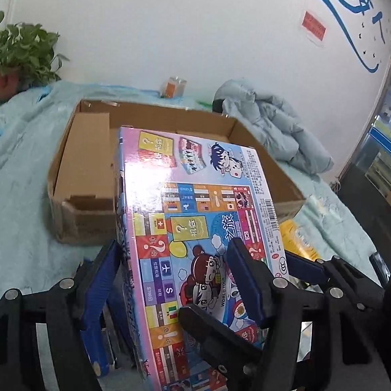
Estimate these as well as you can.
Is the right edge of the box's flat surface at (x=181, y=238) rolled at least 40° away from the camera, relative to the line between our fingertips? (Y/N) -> N
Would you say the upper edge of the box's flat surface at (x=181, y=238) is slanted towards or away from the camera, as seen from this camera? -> away
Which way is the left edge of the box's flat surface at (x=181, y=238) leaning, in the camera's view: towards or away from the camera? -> towards
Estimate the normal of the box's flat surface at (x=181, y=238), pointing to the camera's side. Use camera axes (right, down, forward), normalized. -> x=0.46, y=-0.35, z=-0.82
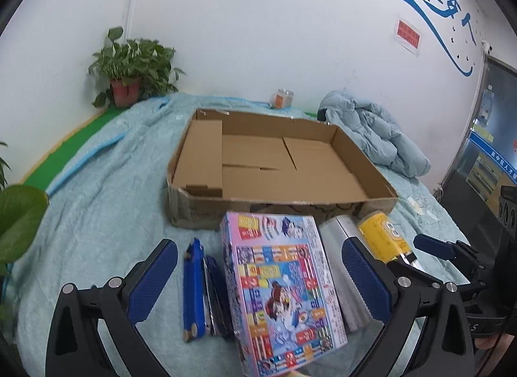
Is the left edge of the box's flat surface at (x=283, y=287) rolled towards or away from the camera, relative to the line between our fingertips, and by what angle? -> 17° towards
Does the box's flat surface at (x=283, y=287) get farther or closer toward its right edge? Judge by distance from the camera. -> farther
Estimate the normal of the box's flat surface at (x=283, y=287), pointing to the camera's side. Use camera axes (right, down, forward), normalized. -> x=0.31, y=-0.57, z=-0.76
